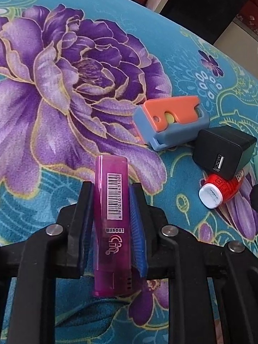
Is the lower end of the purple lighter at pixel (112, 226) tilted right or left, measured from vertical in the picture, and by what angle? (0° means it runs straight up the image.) 2° right
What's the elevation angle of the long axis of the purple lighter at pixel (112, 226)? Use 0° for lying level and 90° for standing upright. 2°
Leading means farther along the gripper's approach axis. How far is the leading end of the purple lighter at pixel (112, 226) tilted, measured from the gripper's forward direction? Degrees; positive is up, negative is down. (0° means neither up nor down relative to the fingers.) 44
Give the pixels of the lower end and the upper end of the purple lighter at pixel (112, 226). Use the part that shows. (115, 297) and (109, 154)
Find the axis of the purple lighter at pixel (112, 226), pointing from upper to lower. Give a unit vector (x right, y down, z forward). (0.07, 0.94, -0.33)
